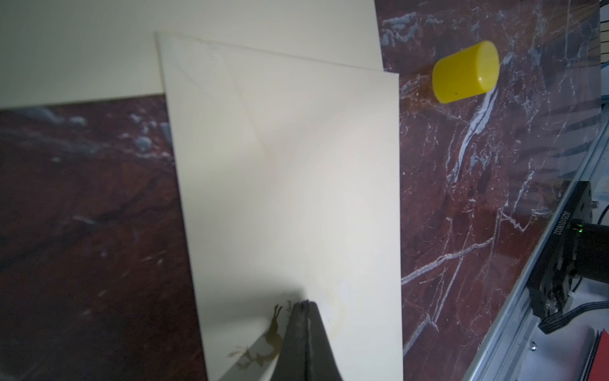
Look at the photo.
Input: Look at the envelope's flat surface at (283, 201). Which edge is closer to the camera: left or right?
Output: The left edge
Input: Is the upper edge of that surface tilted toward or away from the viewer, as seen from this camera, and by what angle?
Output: Toward the viewer by 8°
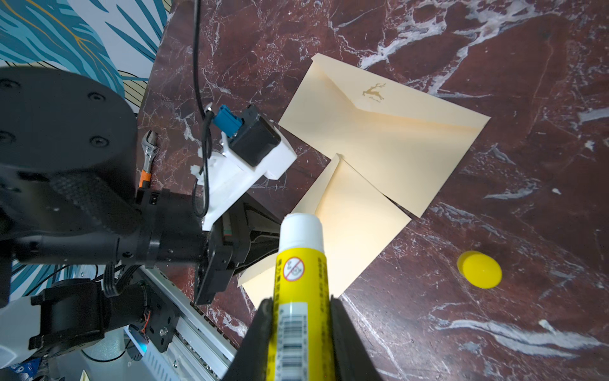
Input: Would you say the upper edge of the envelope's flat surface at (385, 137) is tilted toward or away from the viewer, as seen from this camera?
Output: Away from the viewer
